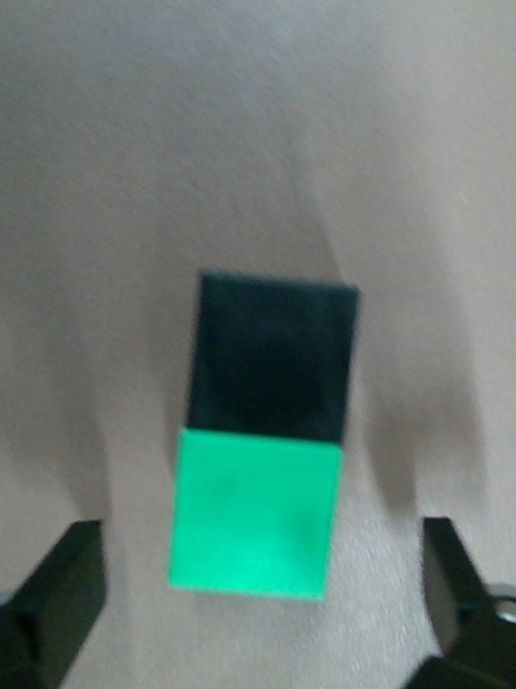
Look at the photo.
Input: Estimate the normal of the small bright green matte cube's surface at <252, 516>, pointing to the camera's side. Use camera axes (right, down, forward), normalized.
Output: x=-0.06, y=0.09, z=-0.99
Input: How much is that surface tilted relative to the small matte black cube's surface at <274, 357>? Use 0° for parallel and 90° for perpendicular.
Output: 5°
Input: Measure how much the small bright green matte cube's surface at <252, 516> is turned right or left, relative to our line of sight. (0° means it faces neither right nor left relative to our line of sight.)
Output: 4° left
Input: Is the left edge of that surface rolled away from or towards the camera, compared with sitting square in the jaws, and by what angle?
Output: 0°
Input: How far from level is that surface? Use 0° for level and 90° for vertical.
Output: 0°
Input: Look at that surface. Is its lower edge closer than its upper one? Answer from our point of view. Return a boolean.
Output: False
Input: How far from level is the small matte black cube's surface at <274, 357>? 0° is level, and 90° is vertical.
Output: 5°
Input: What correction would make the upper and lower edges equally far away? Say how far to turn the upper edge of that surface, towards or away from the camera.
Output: Turn it 2° away from the camera
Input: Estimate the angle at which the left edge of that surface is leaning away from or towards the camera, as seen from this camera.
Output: 2° away
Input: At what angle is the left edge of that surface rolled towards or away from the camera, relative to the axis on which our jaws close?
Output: 0°
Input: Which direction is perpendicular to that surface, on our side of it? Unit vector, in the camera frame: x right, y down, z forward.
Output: x=-0.07, y=0.01, z=-1.00
